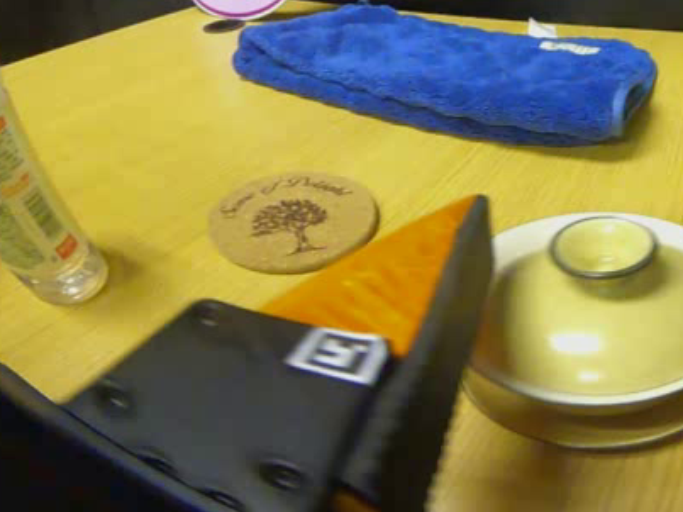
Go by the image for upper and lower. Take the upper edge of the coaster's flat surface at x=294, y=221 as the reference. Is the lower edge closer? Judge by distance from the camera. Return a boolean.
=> True
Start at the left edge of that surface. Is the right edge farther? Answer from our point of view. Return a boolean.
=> False
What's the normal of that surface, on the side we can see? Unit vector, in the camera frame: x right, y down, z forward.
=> [-0.25, -0.70, -0.67]
